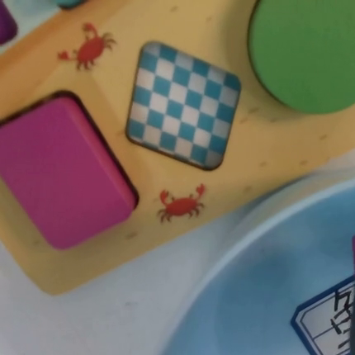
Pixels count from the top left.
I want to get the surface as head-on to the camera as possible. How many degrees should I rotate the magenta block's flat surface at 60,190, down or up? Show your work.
Normal (right, down, forward): [-0.10, 0.23, -0.97]
Result: turn it up by 16°
